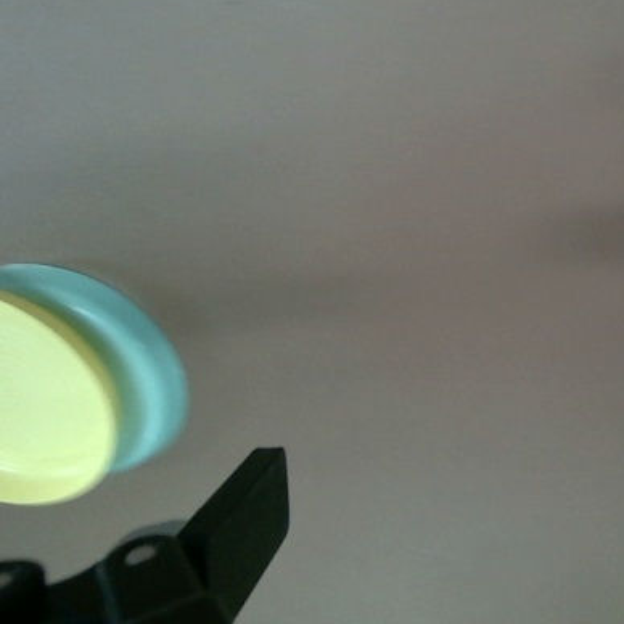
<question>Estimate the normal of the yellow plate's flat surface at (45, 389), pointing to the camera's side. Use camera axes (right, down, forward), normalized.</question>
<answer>x=-0.39, y=0.43, z=-0.82</answer>
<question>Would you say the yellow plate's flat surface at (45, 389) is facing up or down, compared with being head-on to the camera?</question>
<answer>down</answer>
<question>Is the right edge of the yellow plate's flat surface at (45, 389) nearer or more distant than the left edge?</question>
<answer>nearer</answer>
